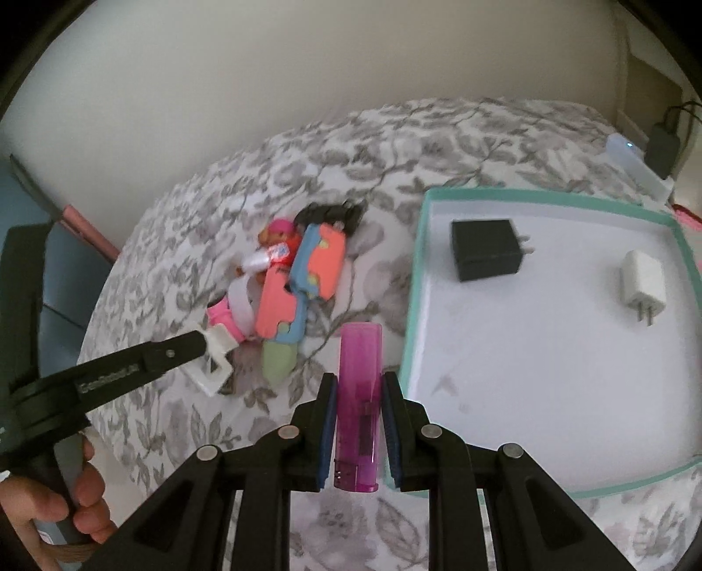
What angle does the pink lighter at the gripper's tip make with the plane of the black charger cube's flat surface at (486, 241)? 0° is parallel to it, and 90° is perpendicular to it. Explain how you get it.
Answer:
Ends: lower (354, 491); upper (362, 322)
Axis, upper to lower (right, down, forward): (-0.05, 0.90, -0.43)
Other normal: (-0.25, -0.50, -0.83)
Result: 5°.
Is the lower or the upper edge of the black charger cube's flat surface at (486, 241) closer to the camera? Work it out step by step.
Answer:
Normal (right, down, forward): (-0.25, -0.50, -0.83)
Result: The lower edge.
